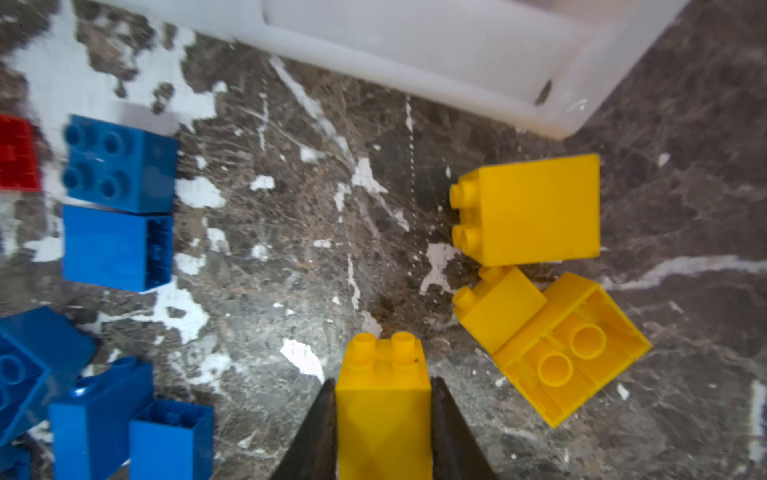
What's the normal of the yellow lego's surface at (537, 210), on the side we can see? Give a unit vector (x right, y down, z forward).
[-0.05, 0.13, -0.99]

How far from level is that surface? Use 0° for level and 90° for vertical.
1°

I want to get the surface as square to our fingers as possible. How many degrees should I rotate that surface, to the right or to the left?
turn it right by 4°

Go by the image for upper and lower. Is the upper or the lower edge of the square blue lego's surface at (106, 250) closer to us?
upper

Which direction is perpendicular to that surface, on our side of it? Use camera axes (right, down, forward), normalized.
[-0.06, 0.14, -0.99]

